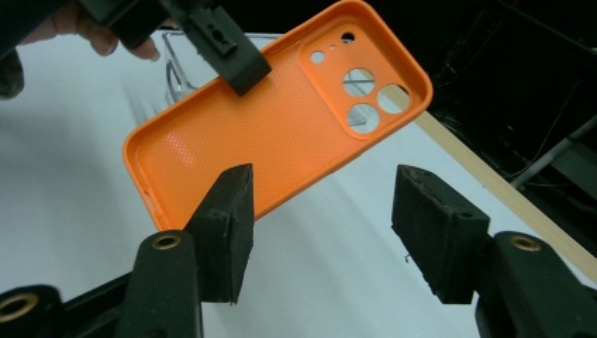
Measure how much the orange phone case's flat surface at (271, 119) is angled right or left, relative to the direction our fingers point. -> Left by 5°
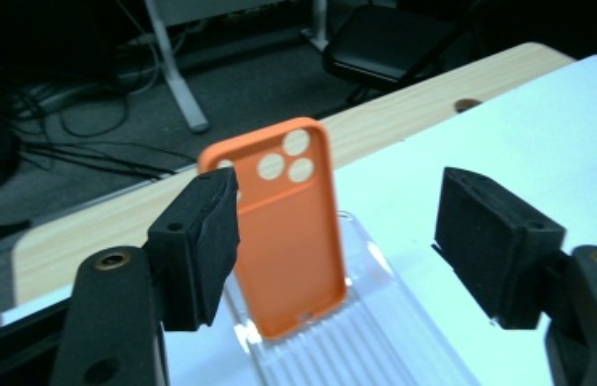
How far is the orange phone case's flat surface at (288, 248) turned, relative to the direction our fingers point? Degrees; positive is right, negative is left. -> 24
